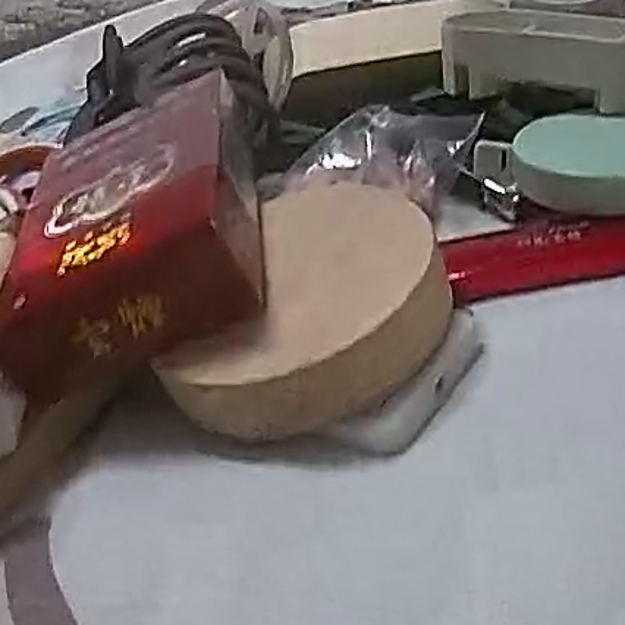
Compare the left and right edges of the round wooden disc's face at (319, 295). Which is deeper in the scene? left
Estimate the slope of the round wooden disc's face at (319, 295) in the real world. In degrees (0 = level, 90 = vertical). 8 degrees
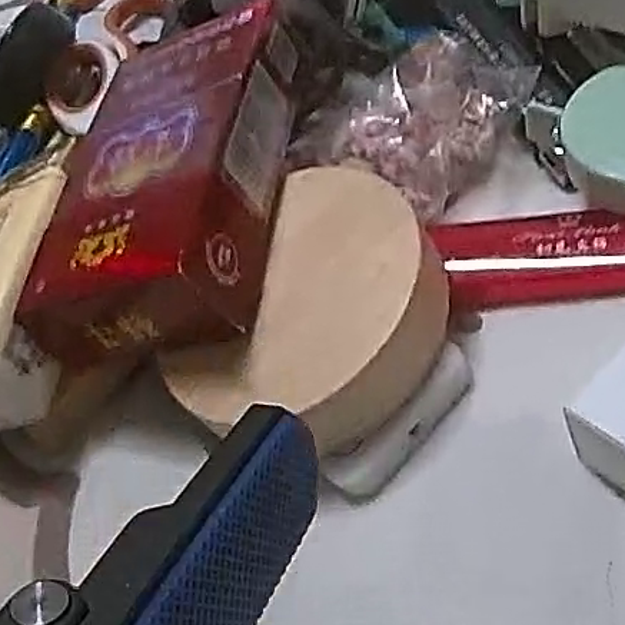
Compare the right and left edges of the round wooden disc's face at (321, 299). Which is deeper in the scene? left
